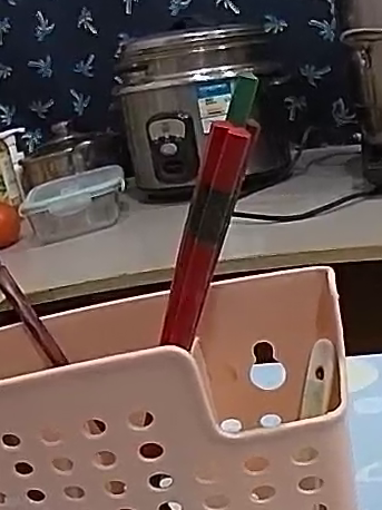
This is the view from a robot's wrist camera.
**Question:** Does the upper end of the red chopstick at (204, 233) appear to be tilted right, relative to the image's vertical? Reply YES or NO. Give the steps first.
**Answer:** Ends: upper (236, 121); lower (176, 347)
Result: YES

